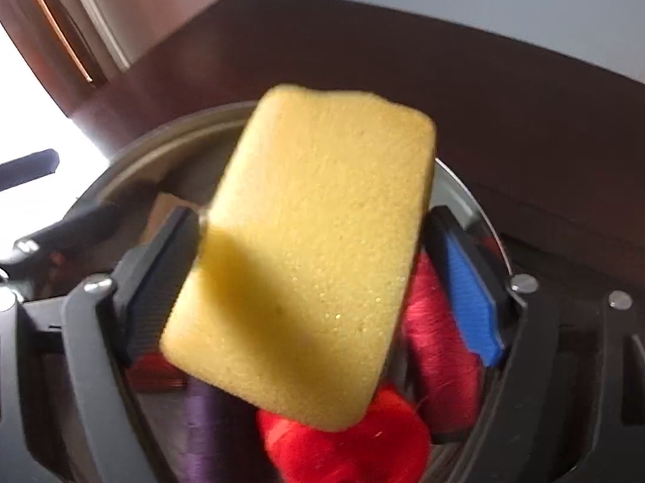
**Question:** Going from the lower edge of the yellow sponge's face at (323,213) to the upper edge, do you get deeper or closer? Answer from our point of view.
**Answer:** Deeper.

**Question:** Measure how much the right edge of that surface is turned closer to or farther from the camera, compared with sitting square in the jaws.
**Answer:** 7 deg closer.

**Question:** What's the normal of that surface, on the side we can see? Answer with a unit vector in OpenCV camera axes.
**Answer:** [-0.08, -0.14, -0.99]

